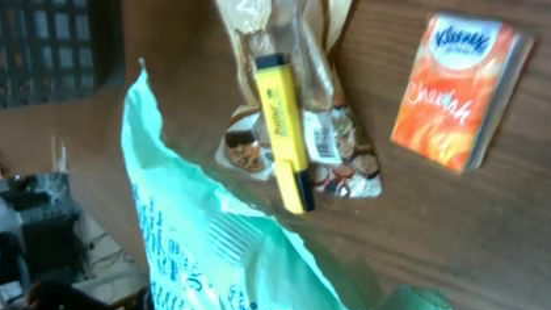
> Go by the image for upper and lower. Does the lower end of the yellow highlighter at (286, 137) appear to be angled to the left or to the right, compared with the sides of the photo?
Right
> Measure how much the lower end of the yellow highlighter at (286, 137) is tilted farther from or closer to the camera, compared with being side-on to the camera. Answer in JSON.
{"direction": "farther", "degrees": 10}
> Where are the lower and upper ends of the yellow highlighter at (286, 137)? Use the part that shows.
(299, 213) and (272, 54)
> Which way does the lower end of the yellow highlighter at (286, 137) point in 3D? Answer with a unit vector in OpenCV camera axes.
[0.18, 0.96, 0.20]
